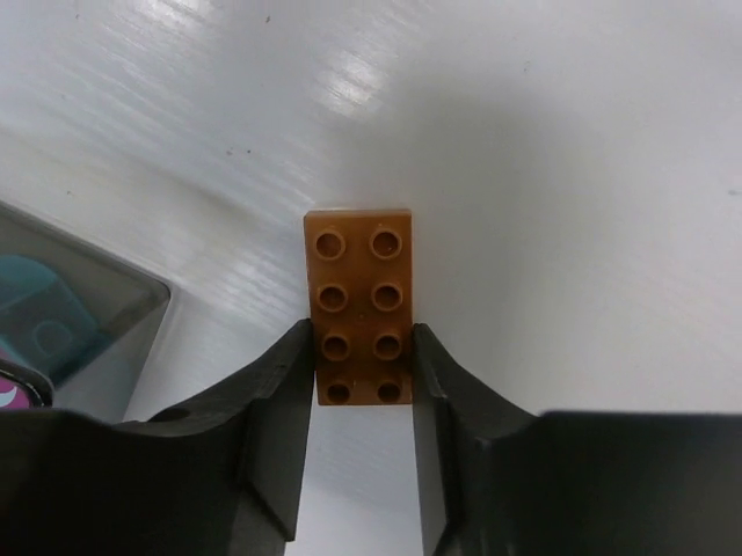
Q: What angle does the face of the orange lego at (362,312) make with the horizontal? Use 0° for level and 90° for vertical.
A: 2°
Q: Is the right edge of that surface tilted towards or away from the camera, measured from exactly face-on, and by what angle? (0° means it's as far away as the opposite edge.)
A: 2° towards the camera
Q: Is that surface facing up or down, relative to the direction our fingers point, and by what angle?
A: 34° up
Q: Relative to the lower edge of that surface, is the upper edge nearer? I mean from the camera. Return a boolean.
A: True
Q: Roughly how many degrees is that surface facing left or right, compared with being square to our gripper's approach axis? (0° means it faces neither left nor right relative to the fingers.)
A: 1° right
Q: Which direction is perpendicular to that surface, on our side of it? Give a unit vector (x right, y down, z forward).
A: (-0.02, 0.29, -0.96)
